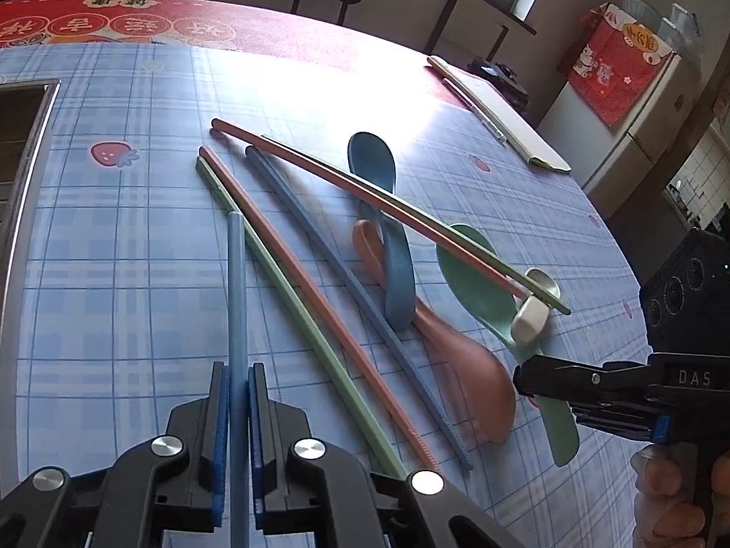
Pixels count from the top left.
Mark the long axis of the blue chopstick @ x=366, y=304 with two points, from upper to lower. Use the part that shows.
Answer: x=248, y=146 and x=469, y=470
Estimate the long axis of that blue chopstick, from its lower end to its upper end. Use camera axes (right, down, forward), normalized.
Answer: [-0.58, -0.78, 0.25]
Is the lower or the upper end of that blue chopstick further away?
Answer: Upper.
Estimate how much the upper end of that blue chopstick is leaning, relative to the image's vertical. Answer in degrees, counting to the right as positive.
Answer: -34
